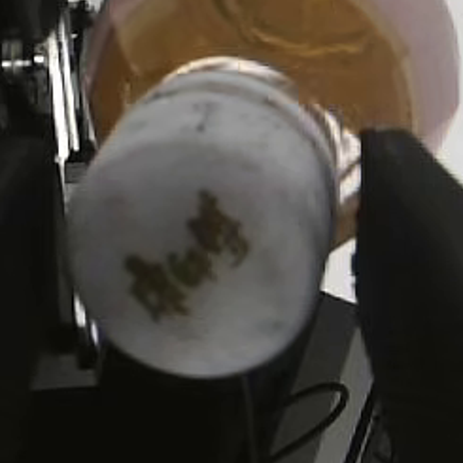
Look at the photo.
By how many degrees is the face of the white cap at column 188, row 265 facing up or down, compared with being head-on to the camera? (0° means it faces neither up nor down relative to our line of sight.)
25 deg down
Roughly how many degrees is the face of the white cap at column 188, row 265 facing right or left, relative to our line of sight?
13 deg left
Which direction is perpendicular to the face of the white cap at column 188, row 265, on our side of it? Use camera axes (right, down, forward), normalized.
x=-0.17, y=0.38, z=-0.91
